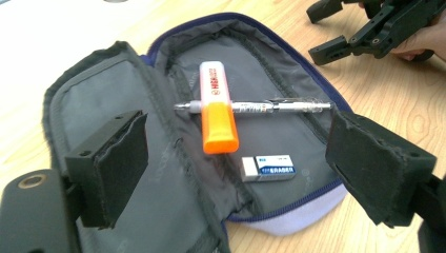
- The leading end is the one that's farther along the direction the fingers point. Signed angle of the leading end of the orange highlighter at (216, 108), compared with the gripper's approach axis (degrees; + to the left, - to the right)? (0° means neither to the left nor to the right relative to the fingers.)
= 7
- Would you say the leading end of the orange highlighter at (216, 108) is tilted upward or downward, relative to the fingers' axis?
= up
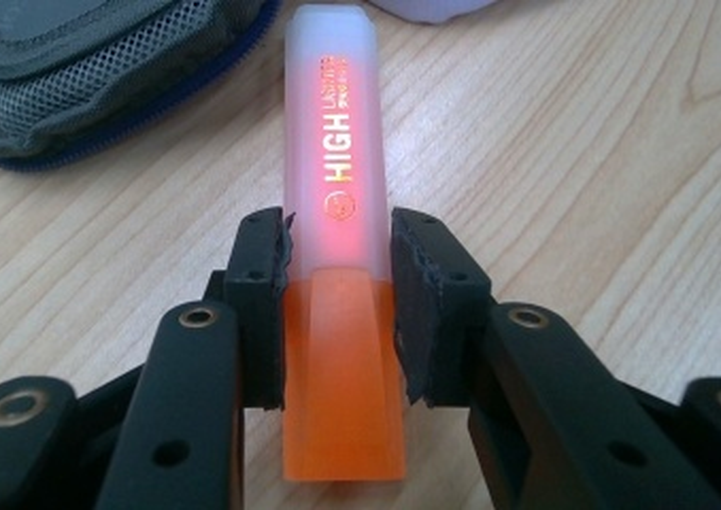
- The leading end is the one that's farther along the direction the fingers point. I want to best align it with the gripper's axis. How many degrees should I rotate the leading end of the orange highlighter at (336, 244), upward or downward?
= turn it 53 deg down
